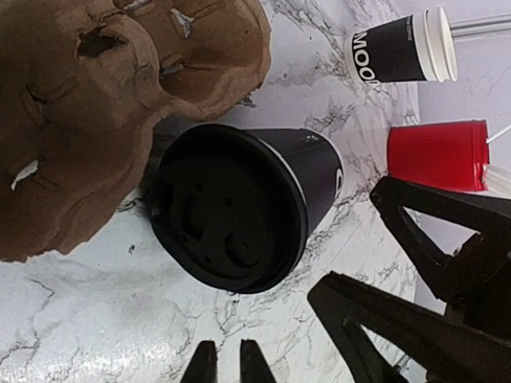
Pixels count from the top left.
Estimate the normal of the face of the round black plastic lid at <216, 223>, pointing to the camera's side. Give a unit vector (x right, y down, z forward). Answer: x=-0.42, y=0.33, z=-0.84
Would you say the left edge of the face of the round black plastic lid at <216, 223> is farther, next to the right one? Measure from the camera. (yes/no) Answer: yes
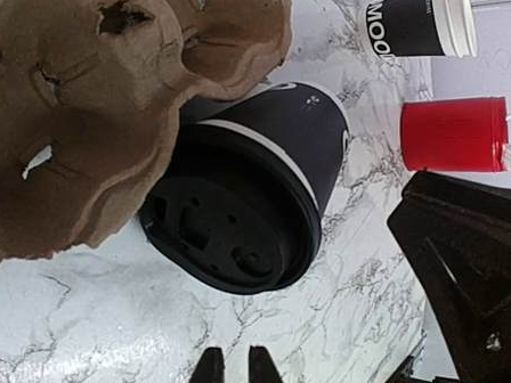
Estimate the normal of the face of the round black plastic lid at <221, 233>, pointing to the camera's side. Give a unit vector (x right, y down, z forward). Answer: x=-0.39, y=0.55, z=-0.74
